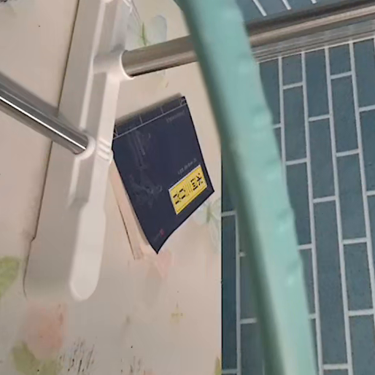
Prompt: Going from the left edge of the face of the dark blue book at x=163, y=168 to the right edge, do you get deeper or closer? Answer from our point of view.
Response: deeper

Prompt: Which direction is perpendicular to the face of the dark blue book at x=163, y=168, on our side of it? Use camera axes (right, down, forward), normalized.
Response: (0.86, -0.12, -0.50)

